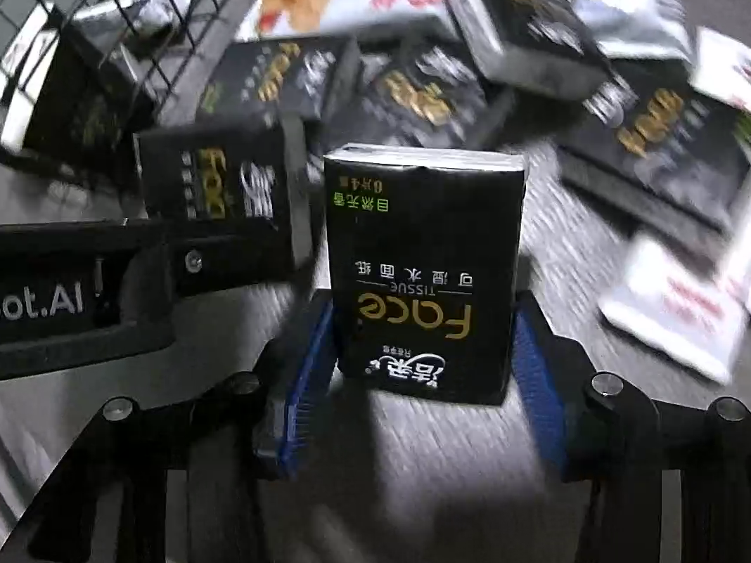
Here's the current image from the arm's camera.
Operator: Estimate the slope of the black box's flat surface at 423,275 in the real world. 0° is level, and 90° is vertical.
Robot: 40 degrees
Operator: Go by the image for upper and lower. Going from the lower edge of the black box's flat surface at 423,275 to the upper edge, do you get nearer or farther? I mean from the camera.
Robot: nearer
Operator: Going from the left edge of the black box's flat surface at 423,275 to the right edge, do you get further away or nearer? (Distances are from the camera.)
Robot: nearer
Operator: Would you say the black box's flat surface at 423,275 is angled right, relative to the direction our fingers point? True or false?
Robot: false
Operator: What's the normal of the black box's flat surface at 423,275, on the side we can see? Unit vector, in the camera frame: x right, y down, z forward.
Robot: [-0.26, 0.43, -0.87]
